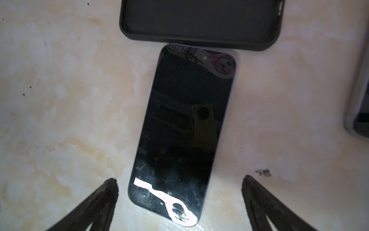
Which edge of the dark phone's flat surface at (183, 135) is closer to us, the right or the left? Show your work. Normal (right, down, forward): [-0.13, 0.00, -0.99]
Result: Right
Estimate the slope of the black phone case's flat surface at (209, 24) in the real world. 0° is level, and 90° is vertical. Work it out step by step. Normal (right, down, forward): [-0.12, -0.03, -0.99]
Up: [-0.11, -0.01, -0.99]
Result: 1°
